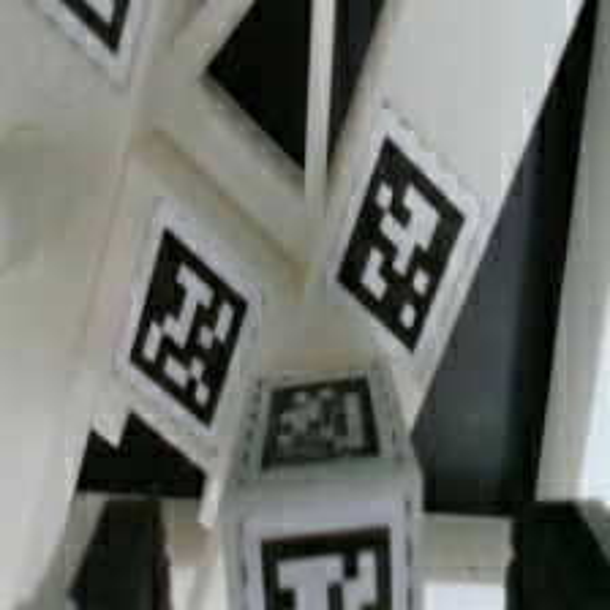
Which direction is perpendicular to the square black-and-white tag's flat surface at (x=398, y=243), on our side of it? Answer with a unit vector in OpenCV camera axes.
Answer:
[-0.01, 0.31, -0.95]
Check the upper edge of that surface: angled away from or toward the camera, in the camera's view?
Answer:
Toward the camera.
